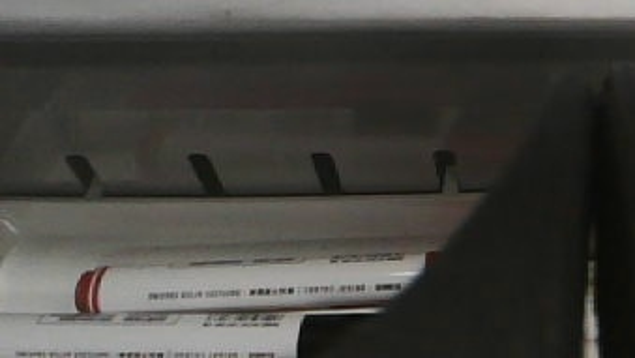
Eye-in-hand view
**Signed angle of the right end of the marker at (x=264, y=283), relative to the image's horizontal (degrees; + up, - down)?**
2

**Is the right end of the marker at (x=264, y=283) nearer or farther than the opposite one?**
Nearer

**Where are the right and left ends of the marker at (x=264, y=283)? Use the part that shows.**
(x=434, y=278) and (x=75, y=288)

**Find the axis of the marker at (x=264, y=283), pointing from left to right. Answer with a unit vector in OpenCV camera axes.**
[0.97, 0.02, -0.24]

